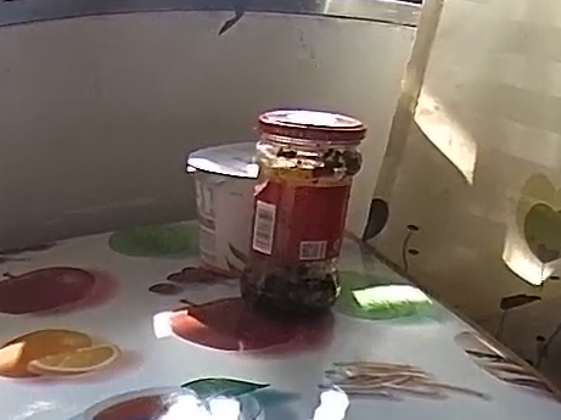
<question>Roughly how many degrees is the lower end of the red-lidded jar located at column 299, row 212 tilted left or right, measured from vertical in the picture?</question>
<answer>7 degrees left</answer>
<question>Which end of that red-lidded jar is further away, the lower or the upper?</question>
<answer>the lower end</answer>
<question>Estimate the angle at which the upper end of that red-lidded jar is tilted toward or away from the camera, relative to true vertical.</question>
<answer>2 degrees away from the camera</answer>
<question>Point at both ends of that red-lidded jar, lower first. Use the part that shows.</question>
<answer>column 287, row 316 and column 313, row 110</answer>
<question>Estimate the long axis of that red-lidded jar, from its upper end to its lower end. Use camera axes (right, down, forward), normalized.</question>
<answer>(-0.08, 0.96, 0.25)</answer>
